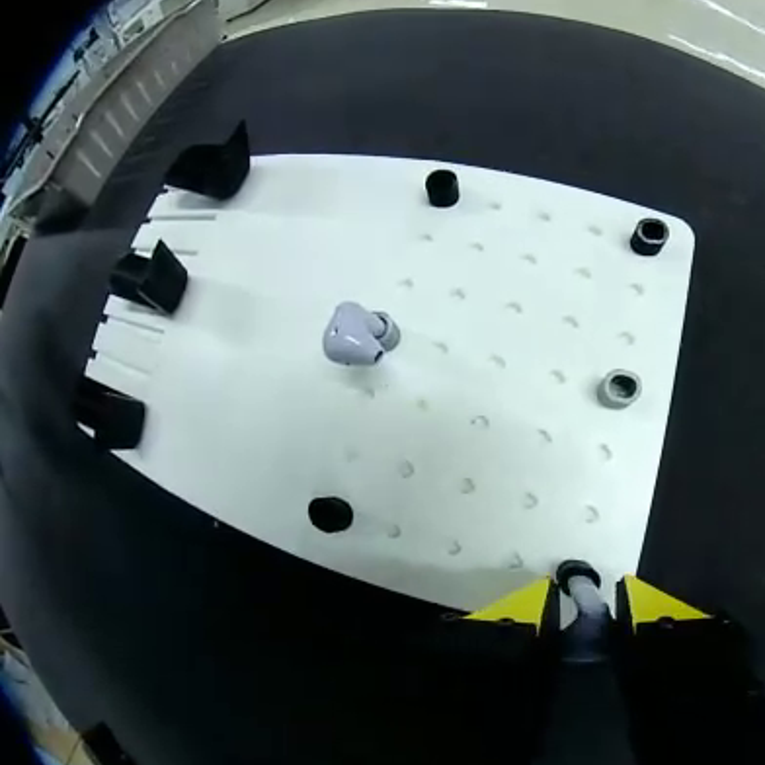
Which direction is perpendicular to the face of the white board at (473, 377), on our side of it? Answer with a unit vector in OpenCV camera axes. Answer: x=-0.31, y=-0.24, z=-0.92
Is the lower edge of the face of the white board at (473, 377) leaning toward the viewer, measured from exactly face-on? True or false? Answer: True
